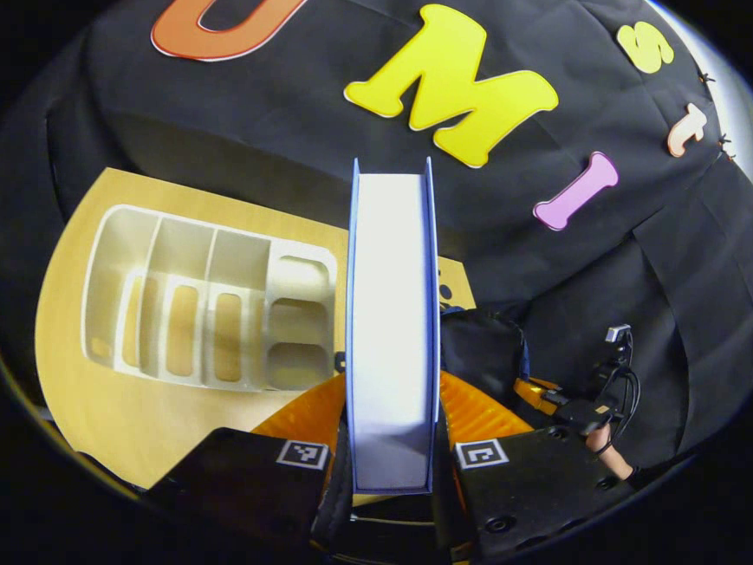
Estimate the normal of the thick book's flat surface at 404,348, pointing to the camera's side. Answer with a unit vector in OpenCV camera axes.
(-0.05, -0.20, -0.98)

